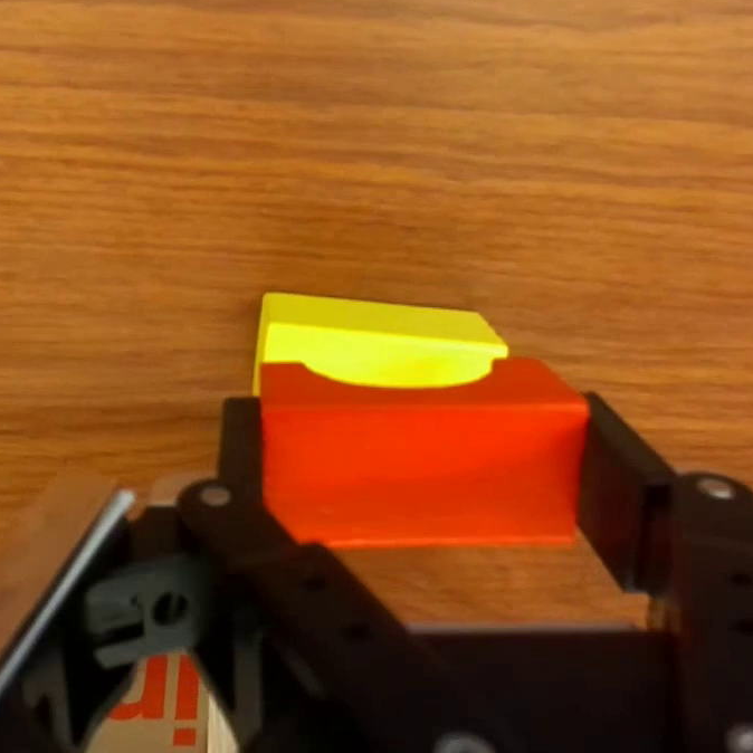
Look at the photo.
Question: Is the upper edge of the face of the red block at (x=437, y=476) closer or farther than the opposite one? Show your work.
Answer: Normal (right, down, forward): [0.14, 0.28, -0.95]
Result: closer

